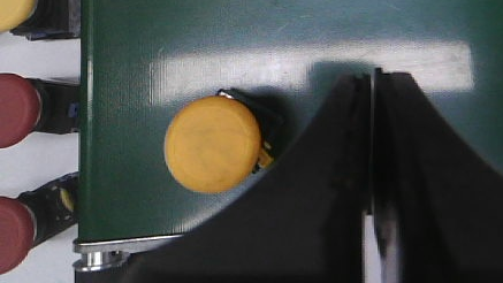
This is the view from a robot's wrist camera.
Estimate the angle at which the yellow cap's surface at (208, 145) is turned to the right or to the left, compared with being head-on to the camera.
12° to the left
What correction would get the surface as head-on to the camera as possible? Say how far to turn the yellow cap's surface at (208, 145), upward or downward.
Turn it 5° upward
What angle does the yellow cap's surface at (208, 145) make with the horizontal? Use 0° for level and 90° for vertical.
2°
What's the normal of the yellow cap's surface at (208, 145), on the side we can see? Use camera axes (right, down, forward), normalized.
(-0.15, 0.08, -0.99)
